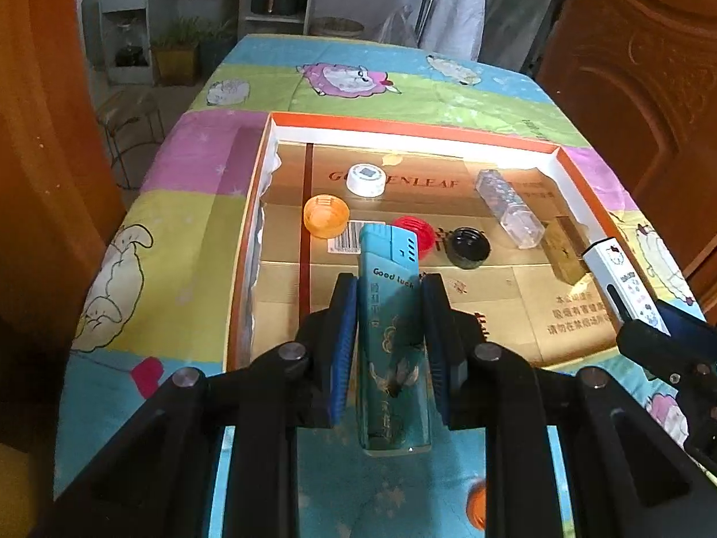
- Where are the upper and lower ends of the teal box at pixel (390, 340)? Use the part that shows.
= (388, 223) and (393, 455)
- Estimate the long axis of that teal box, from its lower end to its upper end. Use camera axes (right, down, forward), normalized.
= (0.02, -0.92, 0.38)
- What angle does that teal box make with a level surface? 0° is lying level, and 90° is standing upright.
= 13°
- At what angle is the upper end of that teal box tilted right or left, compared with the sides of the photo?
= Left by 1°
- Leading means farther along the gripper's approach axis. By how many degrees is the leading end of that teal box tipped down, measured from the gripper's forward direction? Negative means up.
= -40
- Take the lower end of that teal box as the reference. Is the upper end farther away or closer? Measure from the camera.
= Farther away
